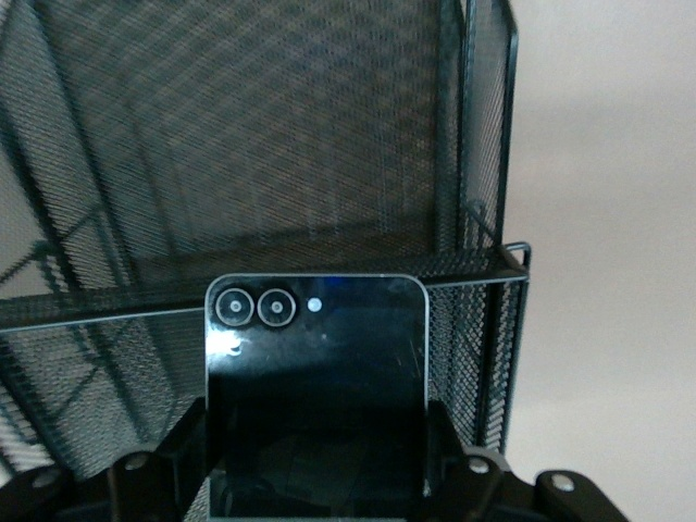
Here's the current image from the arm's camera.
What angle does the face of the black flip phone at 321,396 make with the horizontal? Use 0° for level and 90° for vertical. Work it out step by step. Normal (right, down, forward): x=-0.02, y=0.02, z=-1.00
Up: x=0.07, y=0.45, z=-0.89
Result: 26 degrees
